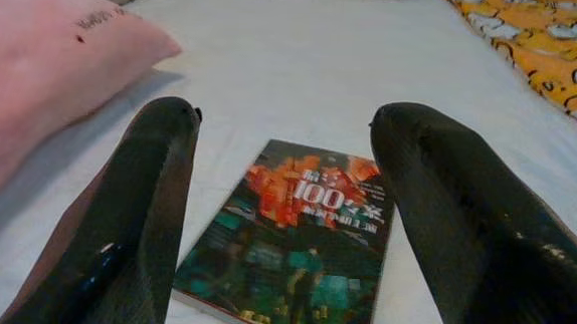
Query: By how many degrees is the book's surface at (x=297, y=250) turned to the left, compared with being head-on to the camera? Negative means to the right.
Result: -5
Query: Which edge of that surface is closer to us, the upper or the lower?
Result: Lower.
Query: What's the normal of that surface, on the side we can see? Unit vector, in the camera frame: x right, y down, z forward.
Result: x=0.05, y=-0.76, z=-0.65
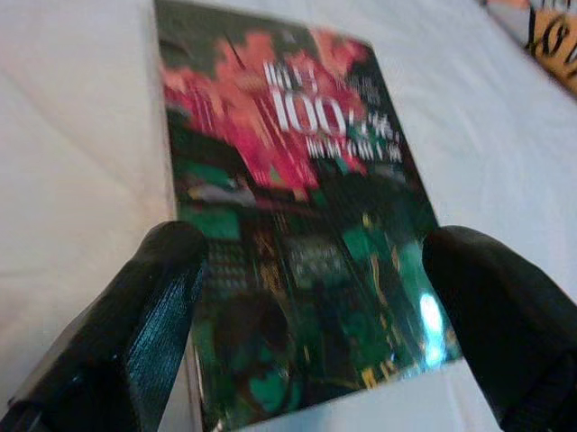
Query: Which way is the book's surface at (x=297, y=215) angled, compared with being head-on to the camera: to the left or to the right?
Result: Right.
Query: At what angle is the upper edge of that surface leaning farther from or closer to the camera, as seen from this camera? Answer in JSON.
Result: {"direction": "farther", "degrees": 26}
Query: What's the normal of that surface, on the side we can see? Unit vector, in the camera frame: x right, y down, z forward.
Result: x=0.41, y=-0.40, z=-0.82
